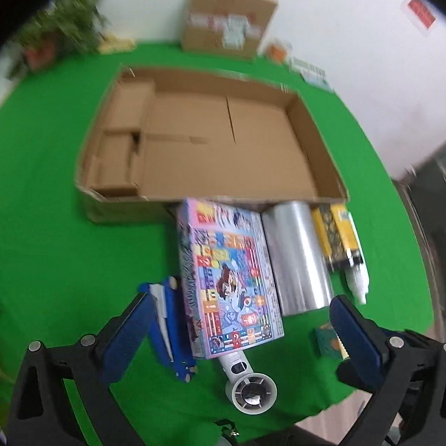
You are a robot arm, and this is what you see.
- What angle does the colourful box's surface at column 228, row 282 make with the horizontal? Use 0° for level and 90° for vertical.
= 15 deg
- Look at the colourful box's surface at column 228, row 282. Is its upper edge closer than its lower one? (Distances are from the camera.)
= no
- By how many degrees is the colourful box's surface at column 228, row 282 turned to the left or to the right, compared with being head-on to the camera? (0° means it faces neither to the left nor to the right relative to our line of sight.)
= 31 deg to the right
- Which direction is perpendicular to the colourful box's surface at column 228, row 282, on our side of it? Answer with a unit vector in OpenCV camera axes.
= [0.49, -0.37, -0.79]
